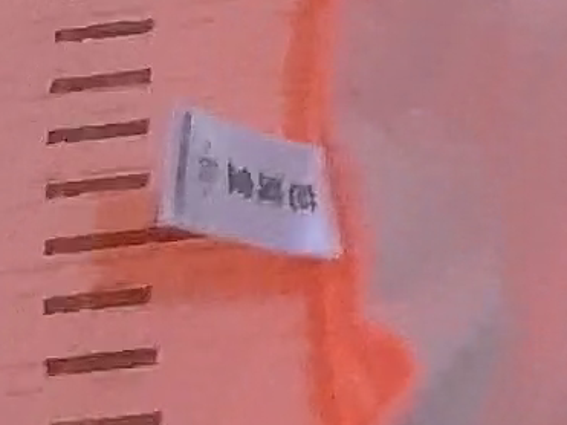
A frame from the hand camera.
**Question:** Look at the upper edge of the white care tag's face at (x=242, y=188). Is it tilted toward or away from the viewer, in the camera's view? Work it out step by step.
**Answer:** Normal (right, down, forward): x=0.45, y=-0.42, z=-0.79
Result: away

